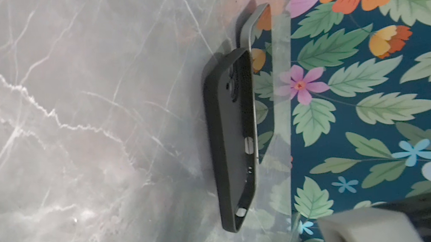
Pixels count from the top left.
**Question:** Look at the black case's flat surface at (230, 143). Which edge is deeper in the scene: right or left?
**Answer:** right

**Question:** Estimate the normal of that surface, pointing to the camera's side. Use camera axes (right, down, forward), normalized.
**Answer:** x=0.96, y=-0.02, z=-0.27

